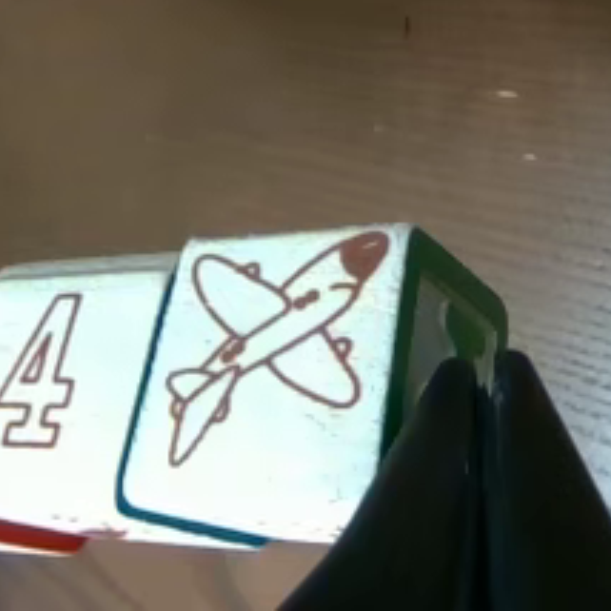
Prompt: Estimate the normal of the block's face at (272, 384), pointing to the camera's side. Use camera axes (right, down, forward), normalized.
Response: [-0.55, -0.29, -0.78]

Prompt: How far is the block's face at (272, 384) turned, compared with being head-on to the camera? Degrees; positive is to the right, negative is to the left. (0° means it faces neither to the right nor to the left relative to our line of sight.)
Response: -36

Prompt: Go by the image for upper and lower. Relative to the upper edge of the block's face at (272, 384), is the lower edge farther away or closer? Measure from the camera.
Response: closer

